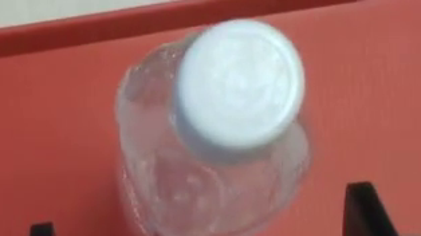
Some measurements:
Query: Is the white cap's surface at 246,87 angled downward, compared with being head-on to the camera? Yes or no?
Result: No
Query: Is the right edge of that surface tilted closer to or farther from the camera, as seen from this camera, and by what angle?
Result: Farther from the camera by 6°
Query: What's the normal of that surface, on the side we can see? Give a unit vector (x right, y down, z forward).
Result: [0.06, -0.11, -0.99]
